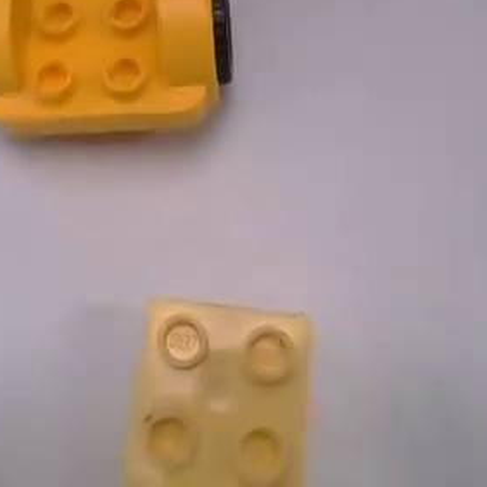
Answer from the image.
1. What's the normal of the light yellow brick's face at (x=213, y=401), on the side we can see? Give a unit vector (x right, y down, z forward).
x=0.02, y=-0.10, z=-0.99
